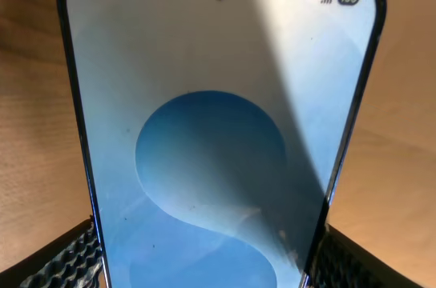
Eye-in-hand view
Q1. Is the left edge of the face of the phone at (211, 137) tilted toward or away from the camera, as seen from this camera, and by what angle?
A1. 2 degrees away

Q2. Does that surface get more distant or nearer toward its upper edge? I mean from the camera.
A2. Nearer

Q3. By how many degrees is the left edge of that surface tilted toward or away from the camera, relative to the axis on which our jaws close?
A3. 2 degrees away

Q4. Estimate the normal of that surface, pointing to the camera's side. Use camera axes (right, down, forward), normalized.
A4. [-0.01, 0.37, -0.93]

